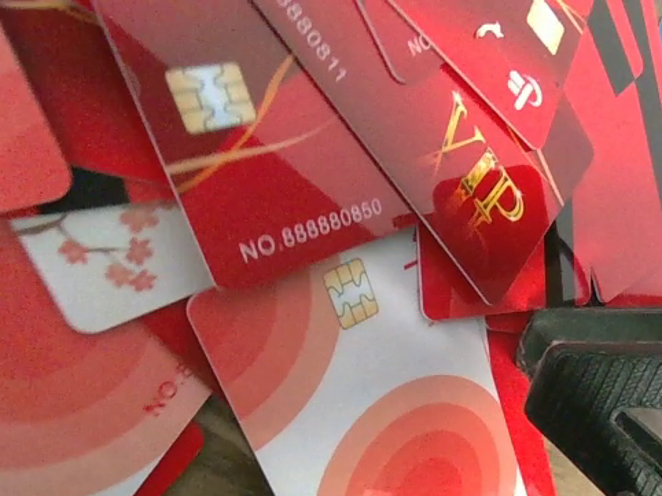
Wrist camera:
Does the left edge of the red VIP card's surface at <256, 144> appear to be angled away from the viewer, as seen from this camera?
No
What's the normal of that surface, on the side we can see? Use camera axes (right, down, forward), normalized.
[0.45, -0.06, -0.89]
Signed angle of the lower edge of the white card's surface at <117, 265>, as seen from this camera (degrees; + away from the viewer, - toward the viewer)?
-2
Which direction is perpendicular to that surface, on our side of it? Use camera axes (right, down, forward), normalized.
[0.44, -0.07, -0.90]
